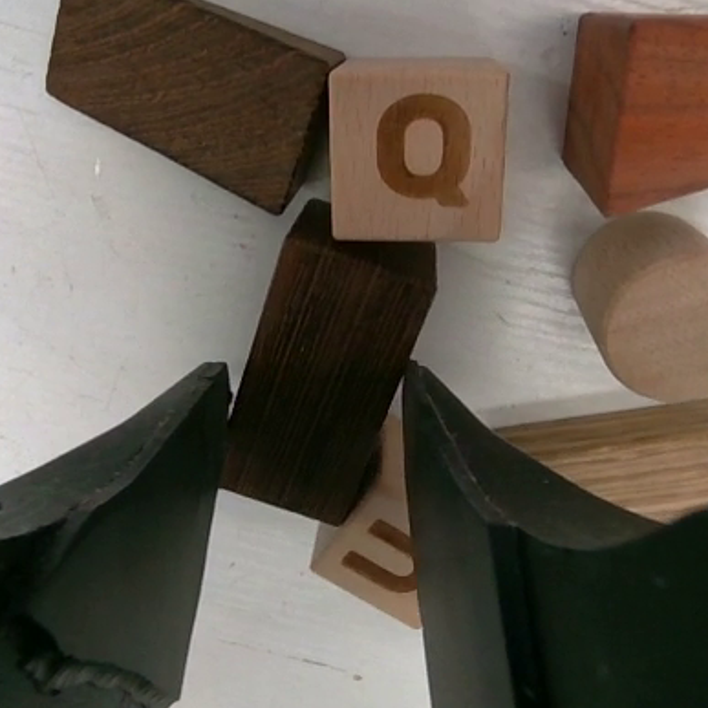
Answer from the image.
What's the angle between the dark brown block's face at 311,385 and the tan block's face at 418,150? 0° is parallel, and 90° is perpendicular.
3 degrees

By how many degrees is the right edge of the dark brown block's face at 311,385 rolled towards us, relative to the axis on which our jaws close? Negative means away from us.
8

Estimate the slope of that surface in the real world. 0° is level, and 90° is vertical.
3 degrees

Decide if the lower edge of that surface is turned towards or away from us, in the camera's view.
away from us

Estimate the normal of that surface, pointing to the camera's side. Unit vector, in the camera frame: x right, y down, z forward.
(-0.13, 0.40, -0.91)

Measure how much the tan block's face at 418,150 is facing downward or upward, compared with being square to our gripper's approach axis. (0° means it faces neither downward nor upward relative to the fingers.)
upward by 29 degrees

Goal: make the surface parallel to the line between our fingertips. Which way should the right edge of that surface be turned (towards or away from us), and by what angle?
turn it away from us by 6 degrees

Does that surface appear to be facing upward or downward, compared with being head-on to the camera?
downward

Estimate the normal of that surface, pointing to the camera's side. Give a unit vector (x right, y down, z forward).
(-0.10, 0.43, -0.90)

